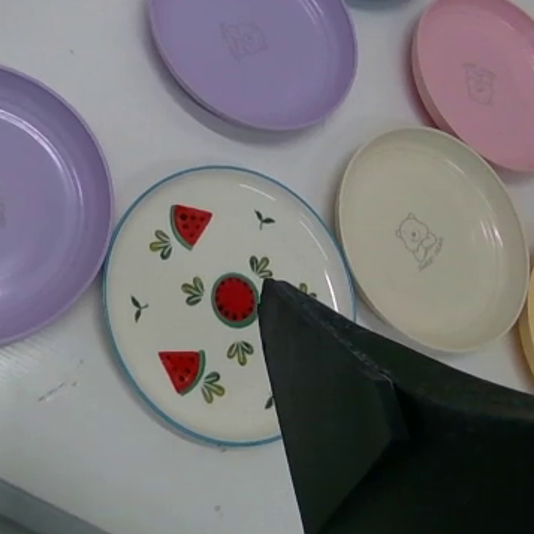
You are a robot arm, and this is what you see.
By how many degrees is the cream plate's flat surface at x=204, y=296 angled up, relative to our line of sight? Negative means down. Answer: 9
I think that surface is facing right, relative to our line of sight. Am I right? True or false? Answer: True
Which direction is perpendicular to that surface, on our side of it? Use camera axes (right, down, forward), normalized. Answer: x=0.50, y=-0.19, z=-0.85
